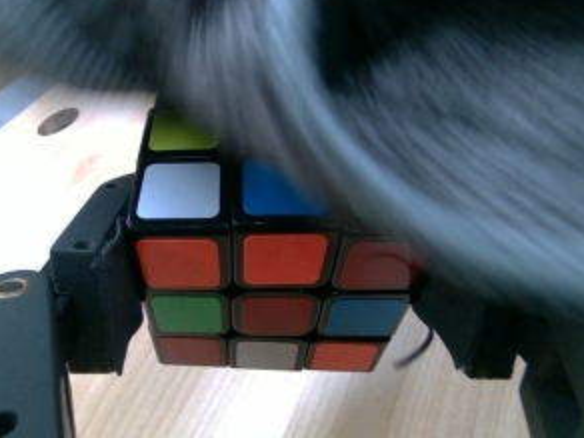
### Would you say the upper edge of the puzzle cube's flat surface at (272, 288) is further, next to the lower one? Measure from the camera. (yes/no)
no

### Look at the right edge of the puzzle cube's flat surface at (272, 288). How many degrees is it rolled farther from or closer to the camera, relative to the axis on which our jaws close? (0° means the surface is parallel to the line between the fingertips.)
1° closer

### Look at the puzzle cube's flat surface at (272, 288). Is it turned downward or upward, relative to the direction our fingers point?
down

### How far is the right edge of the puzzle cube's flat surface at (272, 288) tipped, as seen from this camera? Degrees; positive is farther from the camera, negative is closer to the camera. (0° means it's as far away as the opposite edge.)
5

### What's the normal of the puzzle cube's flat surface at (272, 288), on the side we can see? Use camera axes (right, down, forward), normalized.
x=0.09, y=0.67, z=-0.74

